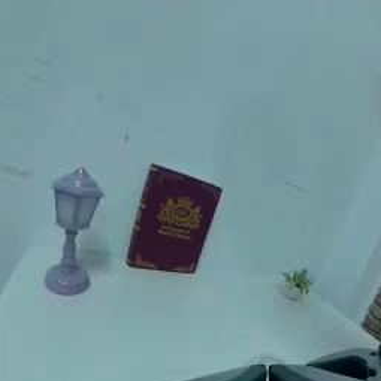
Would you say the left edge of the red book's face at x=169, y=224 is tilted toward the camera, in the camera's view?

Yes.

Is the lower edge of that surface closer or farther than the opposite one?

Farther.

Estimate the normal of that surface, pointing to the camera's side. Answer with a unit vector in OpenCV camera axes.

(0.28, 0.15, -0.95)

